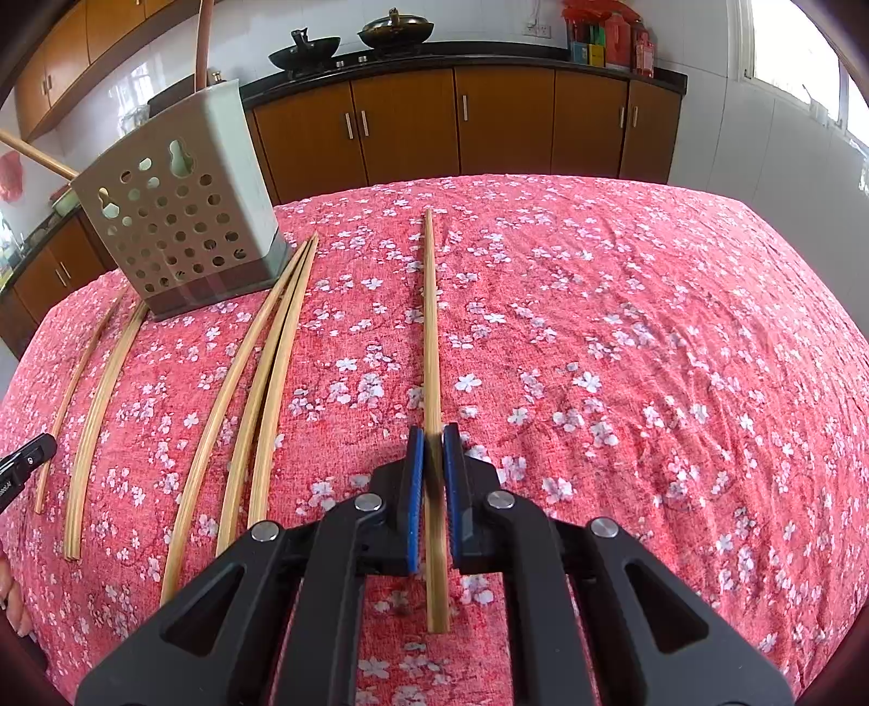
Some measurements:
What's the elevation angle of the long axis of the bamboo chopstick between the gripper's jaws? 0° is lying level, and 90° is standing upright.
0°
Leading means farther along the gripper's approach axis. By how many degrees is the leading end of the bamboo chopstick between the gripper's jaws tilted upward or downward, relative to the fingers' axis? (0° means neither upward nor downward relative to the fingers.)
35° up
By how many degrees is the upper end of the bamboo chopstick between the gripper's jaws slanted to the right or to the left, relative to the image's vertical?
1° left
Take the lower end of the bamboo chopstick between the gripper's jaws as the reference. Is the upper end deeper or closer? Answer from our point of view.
deeper
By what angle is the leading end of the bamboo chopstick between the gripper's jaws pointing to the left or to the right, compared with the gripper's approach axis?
1° left
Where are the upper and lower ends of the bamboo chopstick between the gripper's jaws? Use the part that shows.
(428, 208) and (437, 633)
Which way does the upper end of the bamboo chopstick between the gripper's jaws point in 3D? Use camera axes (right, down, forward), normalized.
(-0.02, -0.76, 0.65)
